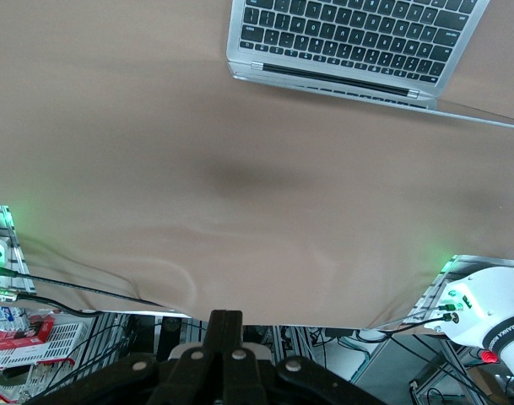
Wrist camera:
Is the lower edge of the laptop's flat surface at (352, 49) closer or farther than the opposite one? farther
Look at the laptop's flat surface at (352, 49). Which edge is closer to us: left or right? left
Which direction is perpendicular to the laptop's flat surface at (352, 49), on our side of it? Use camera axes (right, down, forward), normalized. (0.09, 0.58, -0.81)
